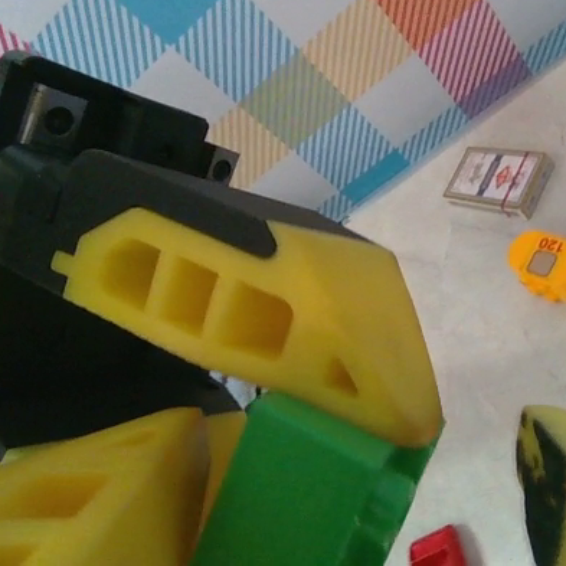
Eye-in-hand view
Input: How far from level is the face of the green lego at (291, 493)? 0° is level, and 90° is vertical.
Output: 36°
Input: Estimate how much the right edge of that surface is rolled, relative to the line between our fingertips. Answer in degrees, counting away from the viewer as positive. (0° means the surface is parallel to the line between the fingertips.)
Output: -17
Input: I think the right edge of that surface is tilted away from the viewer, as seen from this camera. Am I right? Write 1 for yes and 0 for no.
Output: 0
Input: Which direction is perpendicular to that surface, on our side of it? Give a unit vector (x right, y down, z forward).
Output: (-0.42, 0.03, -0.91)
